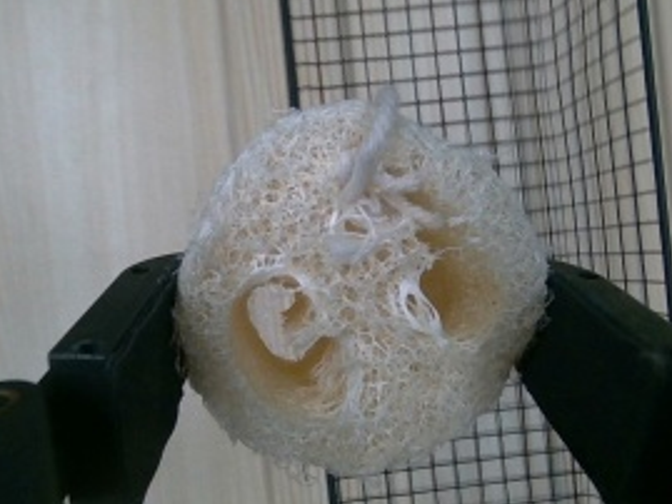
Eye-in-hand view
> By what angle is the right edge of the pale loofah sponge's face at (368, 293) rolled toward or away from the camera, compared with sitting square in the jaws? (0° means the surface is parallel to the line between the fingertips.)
away by 2°
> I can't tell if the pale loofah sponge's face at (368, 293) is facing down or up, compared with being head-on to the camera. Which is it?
down
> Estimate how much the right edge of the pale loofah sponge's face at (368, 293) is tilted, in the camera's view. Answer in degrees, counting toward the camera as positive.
-10
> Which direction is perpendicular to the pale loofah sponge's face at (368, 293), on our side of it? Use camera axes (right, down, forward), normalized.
x=0.11, y=0.12, z=-0.99
